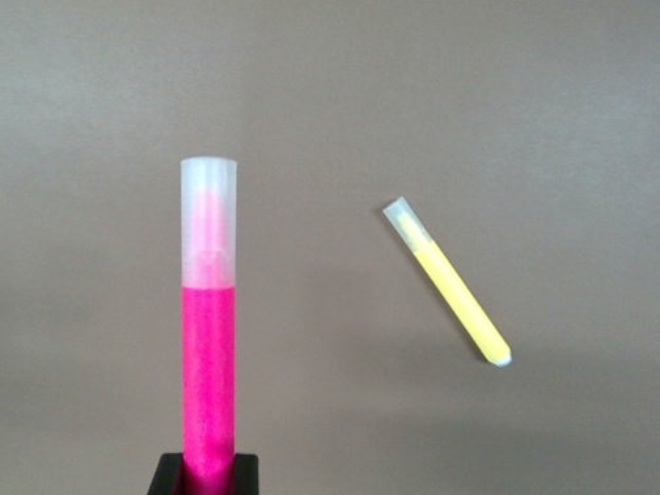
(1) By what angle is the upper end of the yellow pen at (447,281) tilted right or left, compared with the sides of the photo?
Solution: left by 35°
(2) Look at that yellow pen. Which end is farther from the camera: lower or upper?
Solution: lower
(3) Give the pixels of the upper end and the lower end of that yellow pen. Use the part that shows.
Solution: (392,203) and (506,364)
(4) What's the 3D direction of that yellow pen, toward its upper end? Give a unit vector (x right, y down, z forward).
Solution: [-0.59, -0.80, -0.12]
